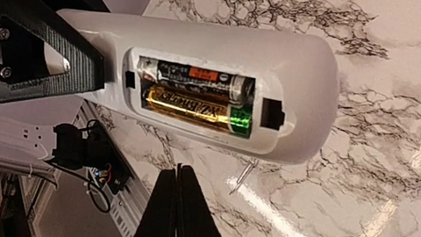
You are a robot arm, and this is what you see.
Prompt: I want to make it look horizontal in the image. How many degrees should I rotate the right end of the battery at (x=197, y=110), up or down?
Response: turn it up by 16°

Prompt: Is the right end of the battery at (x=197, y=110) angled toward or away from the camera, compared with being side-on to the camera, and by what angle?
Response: toward by 27°

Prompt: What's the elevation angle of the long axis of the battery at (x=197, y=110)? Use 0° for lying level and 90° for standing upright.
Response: 17°

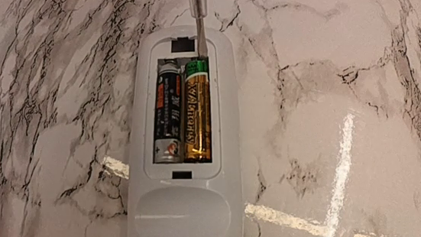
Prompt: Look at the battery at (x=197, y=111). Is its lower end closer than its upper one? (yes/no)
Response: yes

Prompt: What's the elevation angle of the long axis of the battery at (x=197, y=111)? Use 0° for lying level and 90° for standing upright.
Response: 2°

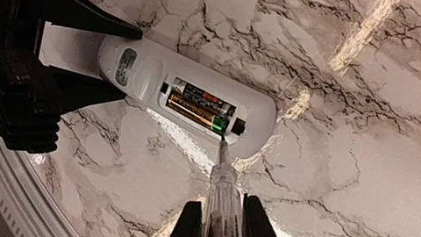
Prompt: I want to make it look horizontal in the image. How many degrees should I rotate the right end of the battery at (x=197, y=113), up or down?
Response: turn it up by 29°

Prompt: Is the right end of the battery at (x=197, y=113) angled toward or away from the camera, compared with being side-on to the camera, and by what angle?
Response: toward by 18°

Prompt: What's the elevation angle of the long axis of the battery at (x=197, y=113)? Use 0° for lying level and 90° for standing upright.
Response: 0°

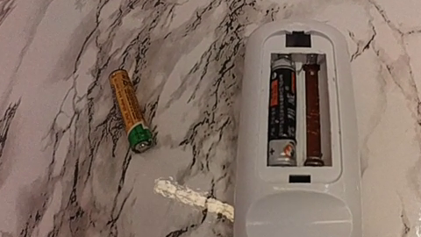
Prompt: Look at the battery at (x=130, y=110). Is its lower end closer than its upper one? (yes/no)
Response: yes

